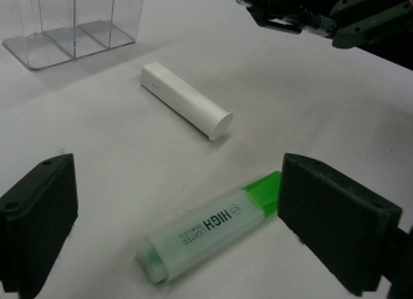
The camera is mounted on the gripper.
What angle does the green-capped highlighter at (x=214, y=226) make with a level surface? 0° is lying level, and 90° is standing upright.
0 degrees
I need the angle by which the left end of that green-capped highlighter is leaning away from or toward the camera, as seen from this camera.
36 degrees toward
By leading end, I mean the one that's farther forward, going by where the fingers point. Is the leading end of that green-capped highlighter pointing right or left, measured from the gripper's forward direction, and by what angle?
56 degrees right
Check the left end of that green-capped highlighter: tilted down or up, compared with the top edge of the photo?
down
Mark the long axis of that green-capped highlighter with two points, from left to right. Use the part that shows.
(x=142, y=270) and (x=286, y=181)
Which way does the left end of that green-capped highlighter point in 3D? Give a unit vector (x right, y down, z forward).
x=-0.72, y=0.30, z=-0.63
